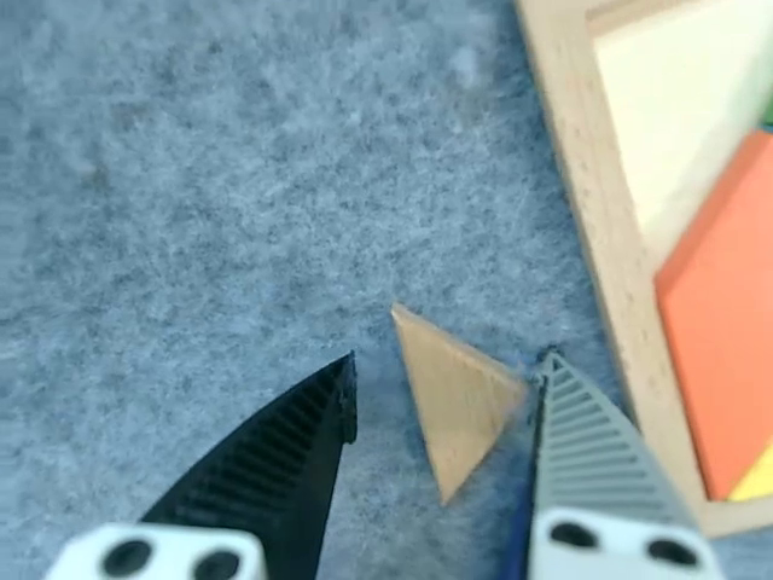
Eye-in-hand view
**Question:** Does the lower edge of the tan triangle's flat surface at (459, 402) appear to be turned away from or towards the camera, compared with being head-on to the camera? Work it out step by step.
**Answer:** Normal (right, down, forward): (-0.08, 0.30, -0.95)
Result: Away from the camera

